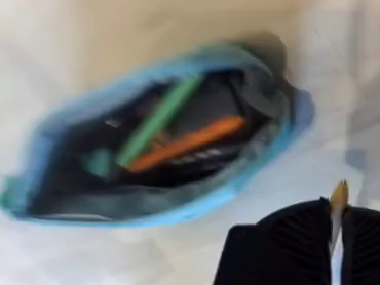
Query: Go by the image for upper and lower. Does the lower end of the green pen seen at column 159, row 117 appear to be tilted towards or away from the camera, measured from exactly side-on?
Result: away from the camera
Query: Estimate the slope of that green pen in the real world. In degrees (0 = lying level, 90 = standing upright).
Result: 1 degree
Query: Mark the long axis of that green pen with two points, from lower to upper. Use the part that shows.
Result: column 118, row 164 and column 198, row 72
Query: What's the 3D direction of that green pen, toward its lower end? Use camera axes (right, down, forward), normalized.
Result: (-0.55, 0.60, 0.58)
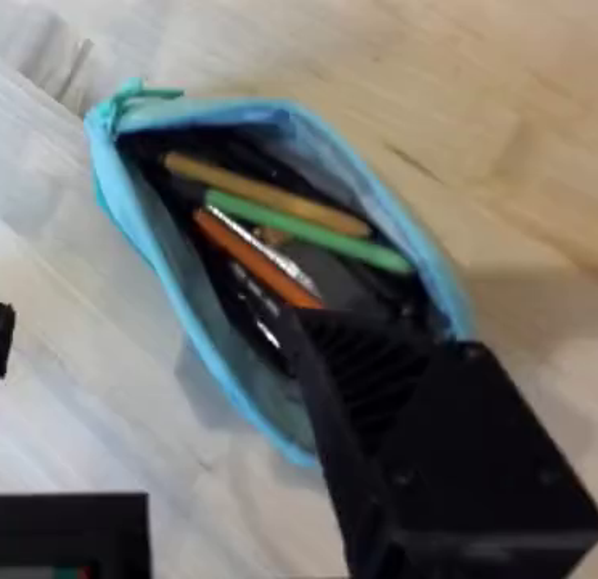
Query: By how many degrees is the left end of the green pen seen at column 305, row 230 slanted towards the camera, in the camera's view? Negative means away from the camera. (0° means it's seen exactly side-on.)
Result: -7
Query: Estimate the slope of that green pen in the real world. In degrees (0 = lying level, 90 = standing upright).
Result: 3 degrees
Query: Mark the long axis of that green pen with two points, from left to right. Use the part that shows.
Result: column 205, row 195 and column 413, row 268
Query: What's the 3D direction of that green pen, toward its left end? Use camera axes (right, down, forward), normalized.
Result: (-0.93, -0.37, 0.09)
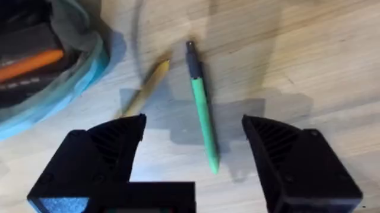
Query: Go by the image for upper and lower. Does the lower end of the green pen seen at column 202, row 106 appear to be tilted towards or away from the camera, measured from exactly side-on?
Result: away from the camera
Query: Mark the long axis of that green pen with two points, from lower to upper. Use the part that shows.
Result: column 216, row 173 and column 189, row 41
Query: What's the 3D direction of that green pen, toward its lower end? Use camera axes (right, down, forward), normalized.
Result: (0.20, 0.90, 0.39)
